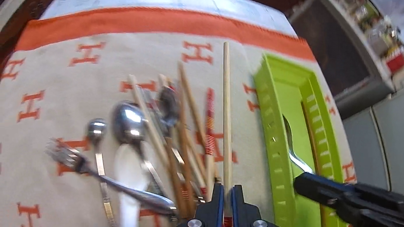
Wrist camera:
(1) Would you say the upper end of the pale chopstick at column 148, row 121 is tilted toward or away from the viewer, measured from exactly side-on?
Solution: away
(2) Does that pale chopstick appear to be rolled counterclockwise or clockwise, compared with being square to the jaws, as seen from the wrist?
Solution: CCW
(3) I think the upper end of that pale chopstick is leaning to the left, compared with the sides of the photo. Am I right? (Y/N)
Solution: Y
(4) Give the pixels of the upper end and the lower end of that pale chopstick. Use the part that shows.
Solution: column 131, row 74 and column 169, row 167
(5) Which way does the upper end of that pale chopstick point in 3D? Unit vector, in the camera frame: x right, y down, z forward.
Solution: x=-0.45, y=-0.84, z=0.30
